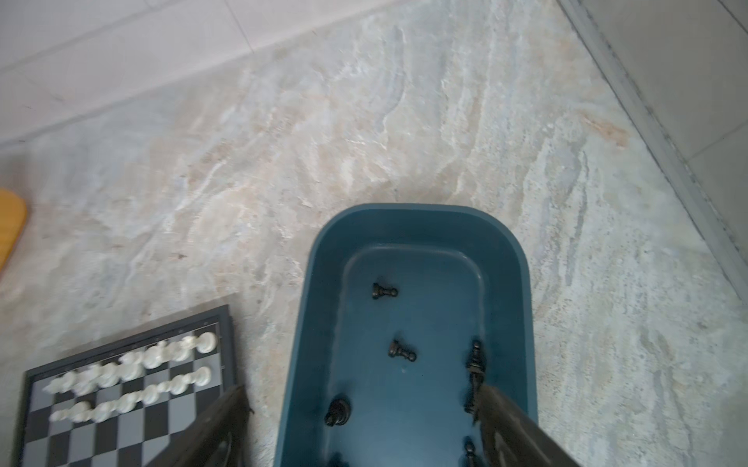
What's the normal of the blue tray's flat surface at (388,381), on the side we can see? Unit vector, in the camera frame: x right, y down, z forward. [-0.13, -0.35, -0.93]
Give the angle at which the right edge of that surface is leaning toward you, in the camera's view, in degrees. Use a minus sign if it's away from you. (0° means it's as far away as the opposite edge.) 4
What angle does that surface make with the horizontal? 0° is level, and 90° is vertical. 1 degree
